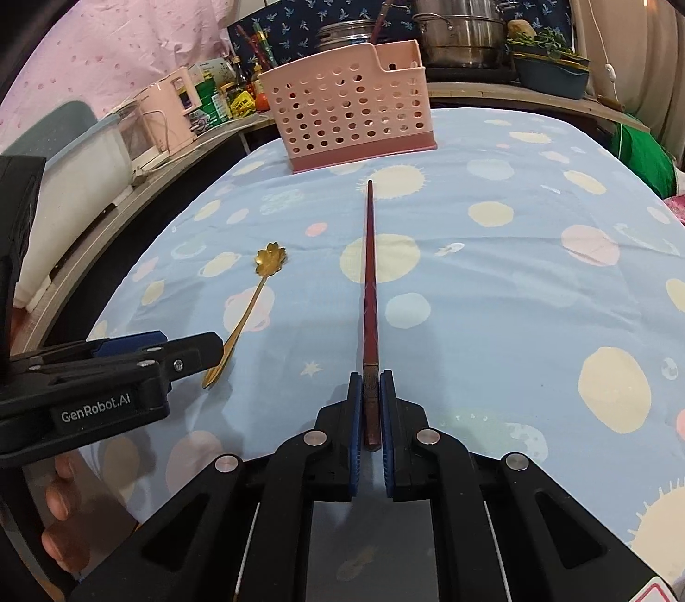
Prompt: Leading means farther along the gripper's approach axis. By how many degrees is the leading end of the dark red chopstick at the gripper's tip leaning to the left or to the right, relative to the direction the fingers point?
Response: 1° to the left

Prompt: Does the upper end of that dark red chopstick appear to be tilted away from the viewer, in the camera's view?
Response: yes

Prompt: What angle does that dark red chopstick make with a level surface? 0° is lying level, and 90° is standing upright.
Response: 1°

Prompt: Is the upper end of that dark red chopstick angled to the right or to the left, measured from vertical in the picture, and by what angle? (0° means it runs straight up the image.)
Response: 0°

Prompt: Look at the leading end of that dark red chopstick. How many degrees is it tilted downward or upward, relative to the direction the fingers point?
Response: 35° upward

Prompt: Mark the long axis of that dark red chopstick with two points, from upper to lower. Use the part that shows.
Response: column 369, row 180 and column 371, row 450

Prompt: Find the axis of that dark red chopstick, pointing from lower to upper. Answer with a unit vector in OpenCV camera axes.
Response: [0.06, -0.74, 0.67]

